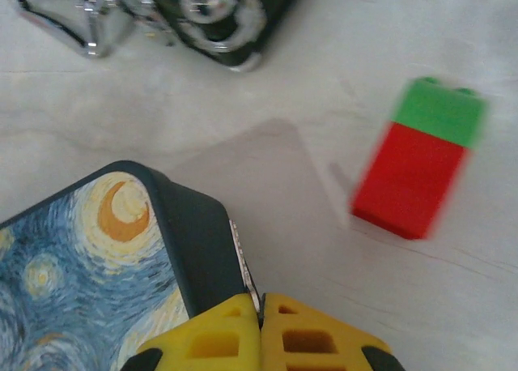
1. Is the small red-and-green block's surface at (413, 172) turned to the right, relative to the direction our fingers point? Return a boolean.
false
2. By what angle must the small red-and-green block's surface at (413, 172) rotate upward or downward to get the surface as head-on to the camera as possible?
turn it downward by 13°
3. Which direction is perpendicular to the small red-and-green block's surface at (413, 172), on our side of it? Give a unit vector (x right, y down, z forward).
[-0.25, -0.19, -0.95]
